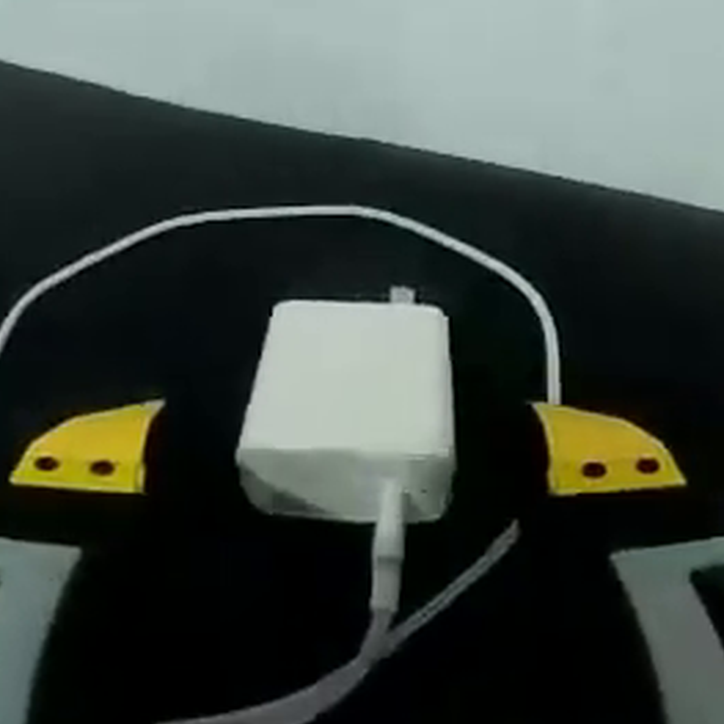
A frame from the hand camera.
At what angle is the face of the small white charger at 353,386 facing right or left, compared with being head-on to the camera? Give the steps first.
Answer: Normal (right, down, forward): (-0.02, -0.62, -0.79)
Result: left by 2 degrees
